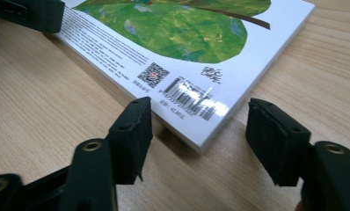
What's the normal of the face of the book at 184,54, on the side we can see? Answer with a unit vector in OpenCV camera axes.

x=-0.14, y=-0.44, z=-0.89

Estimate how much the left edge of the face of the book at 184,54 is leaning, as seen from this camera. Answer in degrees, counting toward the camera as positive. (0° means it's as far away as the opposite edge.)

-7

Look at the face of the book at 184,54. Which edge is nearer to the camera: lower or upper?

lower

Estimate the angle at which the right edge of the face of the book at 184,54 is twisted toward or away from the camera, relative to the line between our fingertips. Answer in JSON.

{"direction": "toward", "degrees": 6}

